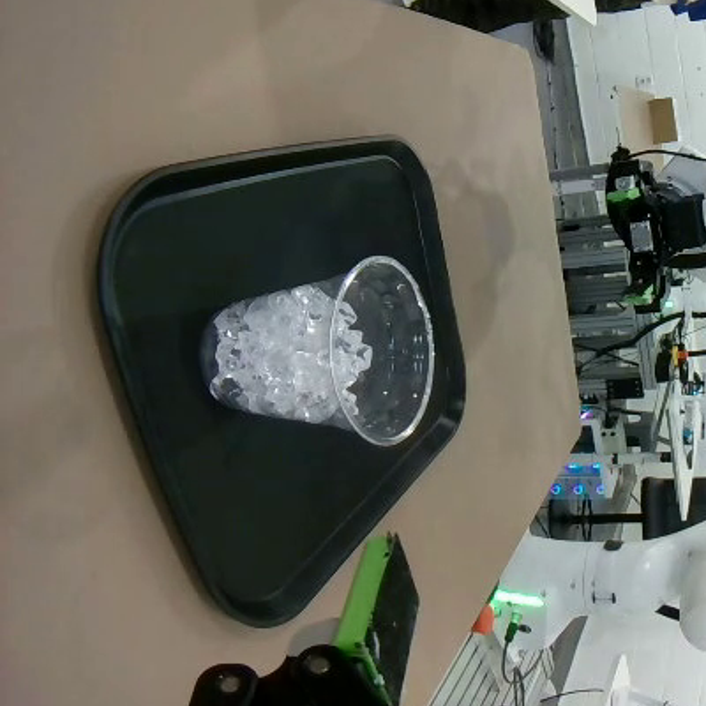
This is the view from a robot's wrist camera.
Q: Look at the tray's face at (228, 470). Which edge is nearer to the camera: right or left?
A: left
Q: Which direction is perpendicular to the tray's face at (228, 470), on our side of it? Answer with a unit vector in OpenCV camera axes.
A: [0.81, -0.03, -0.59]
